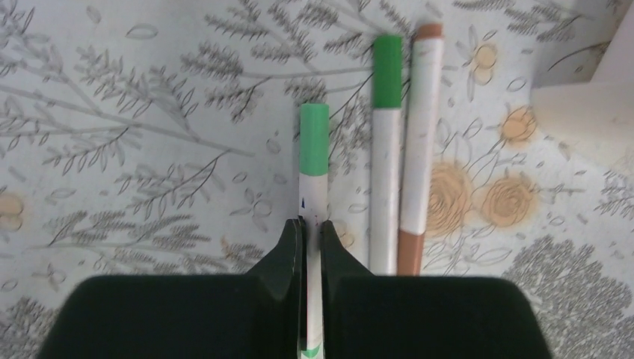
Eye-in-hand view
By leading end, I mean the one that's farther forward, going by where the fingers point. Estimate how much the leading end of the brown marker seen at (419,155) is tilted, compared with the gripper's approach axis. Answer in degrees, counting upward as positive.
52

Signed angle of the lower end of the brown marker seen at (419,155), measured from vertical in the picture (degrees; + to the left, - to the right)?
5

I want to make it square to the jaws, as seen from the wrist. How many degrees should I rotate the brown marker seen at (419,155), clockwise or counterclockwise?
Turn it 2 degrees CCW

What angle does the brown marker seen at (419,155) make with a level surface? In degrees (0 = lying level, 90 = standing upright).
0 degrees

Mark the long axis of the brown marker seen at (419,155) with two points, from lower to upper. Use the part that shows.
(407,276) and (430,24)

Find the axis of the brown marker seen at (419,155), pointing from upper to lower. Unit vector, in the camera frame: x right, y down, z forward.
[-0.03, 0.98, 0.20]

